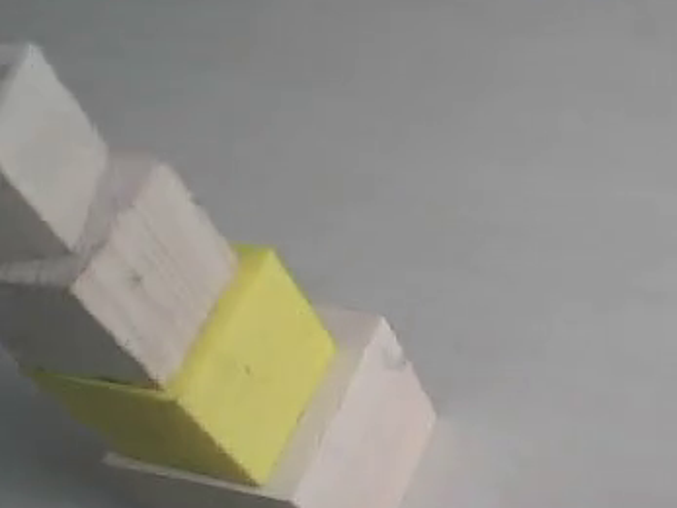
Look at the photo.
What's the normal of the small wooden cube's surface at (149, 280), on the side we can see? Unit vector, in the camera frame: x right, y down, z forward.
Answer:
[0.84, 0.09, -0.54]
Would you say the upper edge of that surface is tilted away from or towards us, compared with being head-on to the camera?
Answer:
towards
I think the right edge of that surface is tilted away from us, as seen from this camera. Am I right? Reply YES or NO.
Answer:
YES
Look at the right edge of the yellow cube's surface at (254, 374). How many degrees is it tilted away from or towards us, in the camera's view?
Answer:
away by 54 deg
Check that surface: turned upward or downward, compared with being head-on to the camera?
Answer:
down
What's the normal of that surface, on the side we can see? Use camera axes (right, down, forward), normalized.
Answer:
[0.83, 0.15, -0.54]
